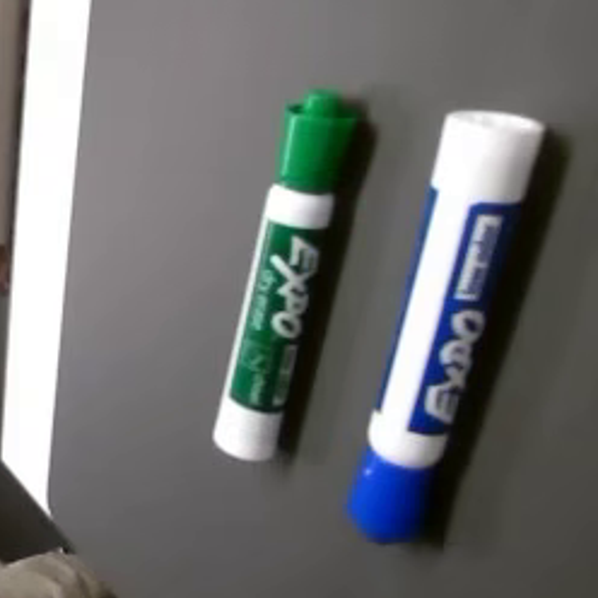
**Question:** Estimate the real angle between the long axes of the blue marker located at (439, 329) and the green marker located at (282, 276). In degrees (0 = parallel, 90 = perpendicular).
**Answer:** 2°

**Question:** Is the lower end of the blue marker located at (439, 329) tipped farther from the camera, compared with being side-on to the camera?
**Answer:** Yes

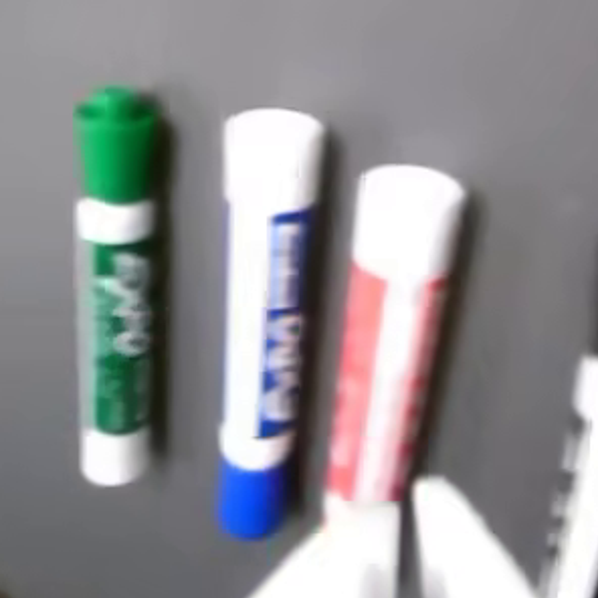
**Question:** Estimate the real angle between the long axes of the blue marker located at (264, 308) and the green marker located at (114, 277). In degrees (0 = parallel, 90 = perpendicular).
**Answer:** 2°

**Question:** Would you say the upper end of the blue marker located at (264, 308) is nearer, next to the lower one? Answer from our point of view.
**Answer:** Yes

